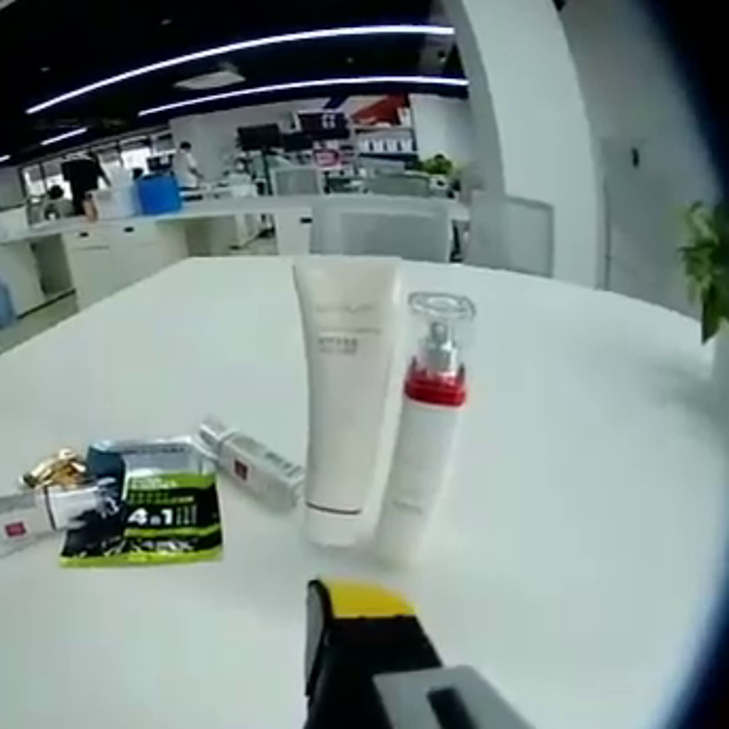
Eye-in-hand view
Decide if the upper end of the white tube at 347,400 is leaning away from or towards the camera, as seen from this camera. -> Towards.
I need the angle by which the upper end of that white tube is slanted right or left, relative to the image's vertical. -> 4 degrees right.
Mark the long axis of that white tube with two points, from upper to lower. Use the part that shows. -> 348,255 and 326,544
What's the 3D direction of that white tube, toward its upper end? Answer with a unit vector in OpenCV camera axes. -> x=0.06, y=-0.94, z=-0.33
